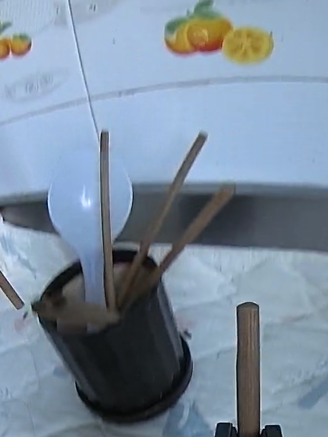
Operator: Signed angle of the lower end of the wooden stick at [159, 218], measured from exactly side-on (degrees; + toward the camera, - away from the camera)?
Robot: -7
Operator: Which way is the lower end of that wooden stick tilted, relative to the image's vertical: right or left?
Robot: Left
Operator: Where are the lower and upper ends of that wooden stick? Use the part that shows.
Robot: [118, 306] and [205, 132]
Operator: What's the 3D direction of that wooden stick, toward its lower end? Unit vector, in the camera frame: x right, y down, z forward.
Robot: [-0.44, 0.89, 0.12]
